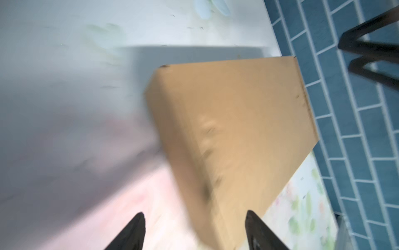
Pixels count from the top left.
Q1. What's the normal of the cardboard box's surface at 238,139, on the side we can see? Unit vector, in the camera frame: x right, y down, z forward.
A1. [0.58, -0.20, -0.79]

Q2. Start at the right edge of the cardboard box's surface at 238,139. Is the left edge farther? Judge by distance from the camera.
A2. Nope.

